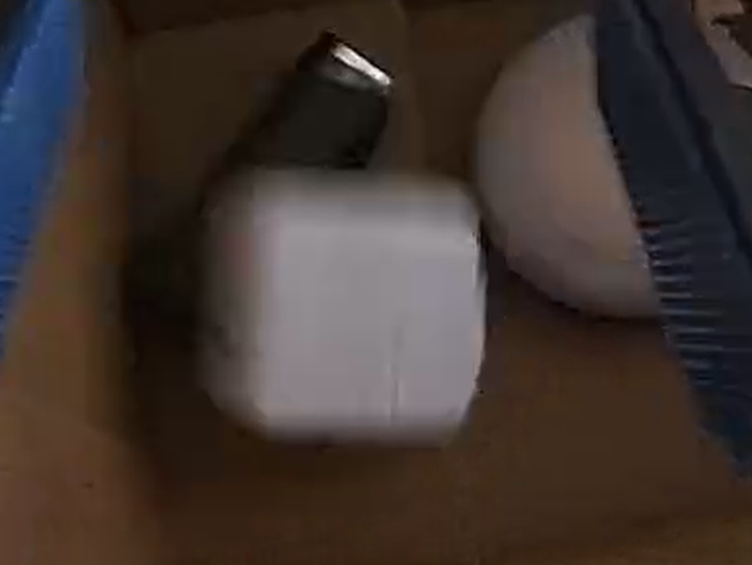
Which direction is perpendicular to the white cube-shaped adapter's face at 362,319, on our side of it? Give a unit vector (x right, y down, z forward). (0.09, -0.03, -1.00)
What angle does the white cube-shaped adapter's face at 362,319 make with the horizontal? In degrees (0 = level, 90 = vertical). 12 degrees
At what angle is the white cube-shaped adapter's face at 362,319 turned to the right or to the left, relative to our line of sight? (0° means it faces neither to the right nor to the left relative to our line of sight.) To the right by 5 degrees
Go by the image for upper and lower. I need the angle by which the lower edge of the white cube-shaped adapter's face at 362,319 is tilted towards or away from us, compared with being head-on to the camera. 0 degrees
